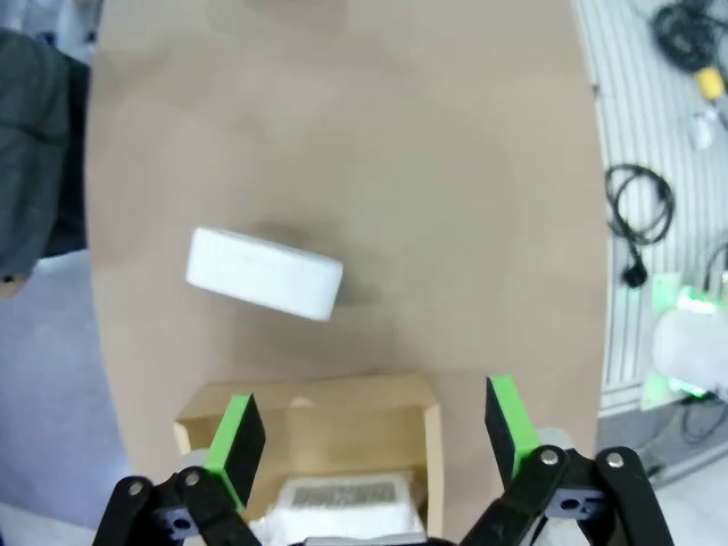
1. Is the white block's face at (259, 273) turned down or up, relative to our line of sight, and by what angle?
down by 4 degrees
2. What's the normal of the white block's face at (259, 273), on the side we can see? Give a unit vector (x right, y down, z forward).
[0.05, 0.06, -1.00]
